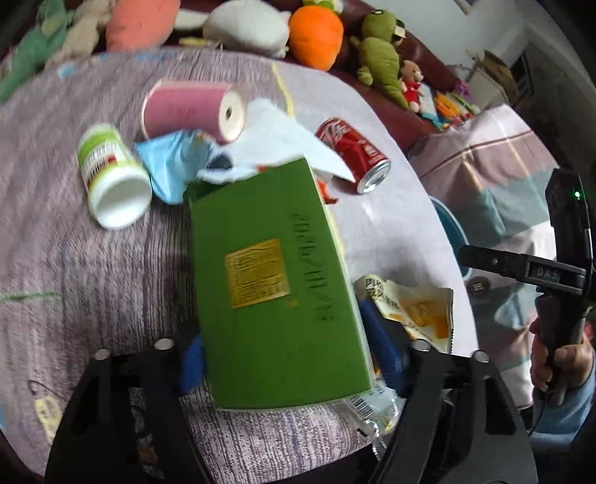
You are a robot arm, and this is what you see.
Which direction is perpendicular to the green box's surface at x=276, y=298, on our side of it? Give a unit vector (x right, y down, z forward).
(-0.22, -0.38, -0.90)
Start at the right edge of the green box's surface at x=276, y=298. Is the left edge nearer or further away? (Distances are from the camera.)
Further away.
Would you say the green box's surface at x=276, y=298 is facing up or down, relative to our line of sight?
Up.
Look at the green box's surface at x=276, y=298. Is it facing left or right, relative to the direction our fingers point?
Left.
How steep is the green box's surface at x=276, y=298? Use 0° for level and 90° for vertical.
37°.
